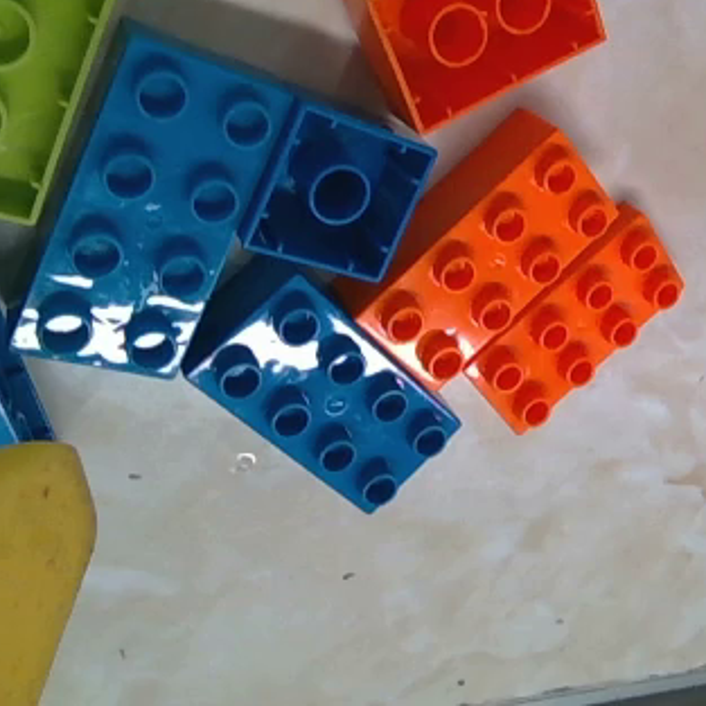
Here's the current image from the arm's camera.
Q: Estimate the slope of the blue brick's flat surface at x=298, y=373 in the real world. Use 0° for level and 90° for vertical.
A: 0 deg
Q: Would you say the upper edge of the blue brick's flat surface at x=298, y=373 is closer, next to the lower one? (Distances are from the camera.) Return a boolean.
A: True
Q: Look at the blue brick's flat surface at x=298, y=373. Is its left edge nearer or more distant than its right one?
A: Nearer
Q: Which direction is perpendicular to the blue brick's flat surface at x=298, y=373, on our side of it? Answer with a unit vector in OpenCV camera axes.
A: [0.32, 0.48, -0.82]
